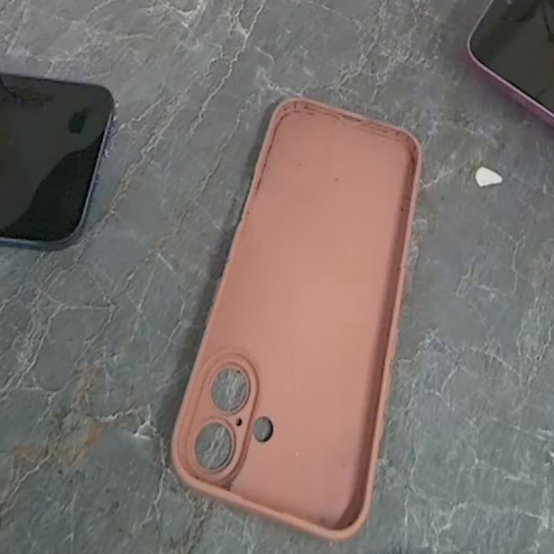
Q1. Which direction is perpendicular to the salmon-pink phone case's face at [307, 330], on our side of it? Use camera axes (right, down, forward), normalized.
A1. x=0.03, y=-0.32, z=-0.95

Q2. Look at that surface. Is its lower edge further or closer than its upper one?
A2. Closer

